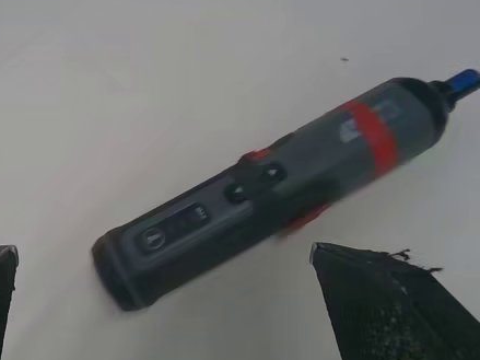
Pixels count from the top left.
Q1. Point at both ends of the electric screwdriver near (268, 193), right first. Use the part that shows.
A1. (479, 74) and (104, 285)

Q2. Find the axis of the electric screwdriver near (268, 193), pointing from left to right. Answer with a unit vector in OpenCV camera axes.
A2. [0.84, -0.47, 0.28]

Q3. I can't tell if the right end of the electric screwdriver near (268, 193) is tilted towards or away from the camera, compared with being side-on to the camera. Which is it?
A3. away from the camera

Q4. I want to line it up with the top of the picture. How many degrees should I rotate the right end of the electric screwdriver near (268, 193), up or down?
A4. turn it 29° down

